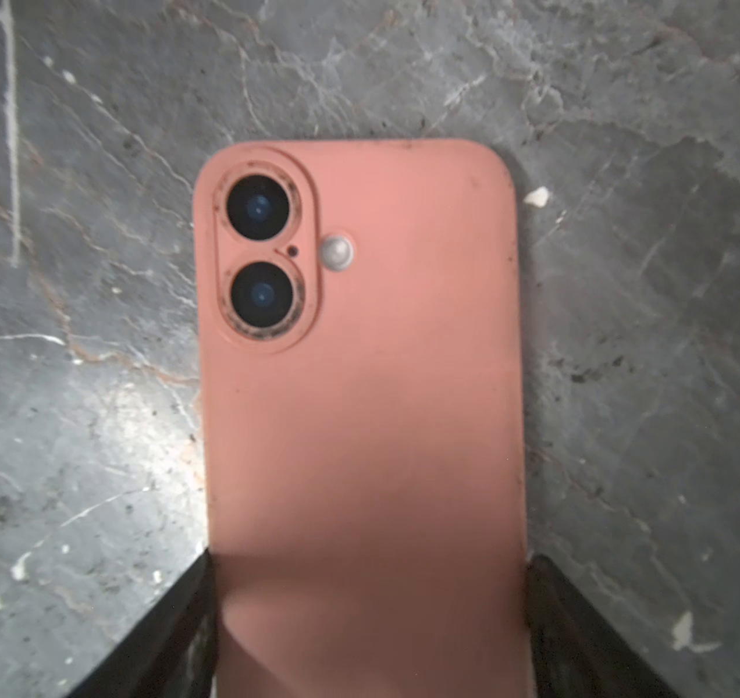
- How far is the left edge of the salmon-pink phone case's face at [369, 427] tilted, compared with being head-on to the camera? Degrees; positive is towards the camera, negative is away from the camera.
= 1
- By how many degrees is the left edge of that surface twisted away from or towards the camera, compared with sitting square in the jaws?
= 1° towards the camera
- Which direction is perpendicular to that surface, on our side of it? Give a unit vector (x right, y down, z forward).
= x=0.02, y=0.00, z=-1.00
